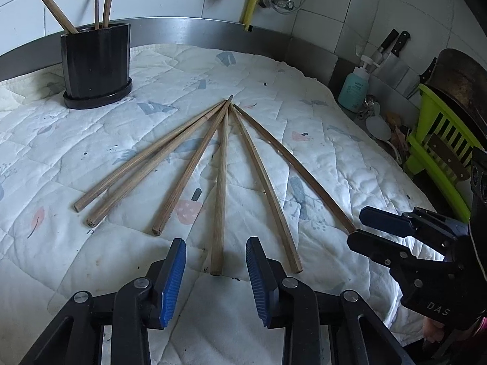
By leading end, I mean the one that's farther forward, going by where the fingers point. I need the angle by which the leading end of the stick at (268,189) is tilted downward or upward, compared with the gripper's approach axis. up by 34 degrees
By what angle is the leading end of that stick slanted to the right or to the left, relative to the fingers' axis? left by 10 degrees
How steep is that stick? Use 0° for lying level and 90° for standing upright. 0 degrees
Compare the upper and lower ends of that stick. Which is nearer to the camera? lower
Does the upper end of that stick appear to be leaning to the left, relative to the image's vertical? yes
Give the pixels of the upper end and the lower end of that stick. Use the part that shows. (232,107) and (298,272)
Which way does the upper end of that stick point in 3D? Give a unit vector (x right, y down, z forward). [-0.23, -0.73, 0.64]
